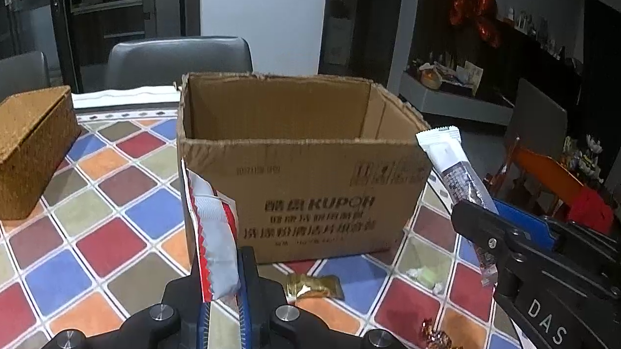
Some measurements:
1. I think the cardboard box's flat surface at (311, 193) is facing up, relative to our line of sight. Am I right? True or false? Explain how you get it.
Normal (right, down, forward): [0.27, 0.62, -0.74]
Result: false
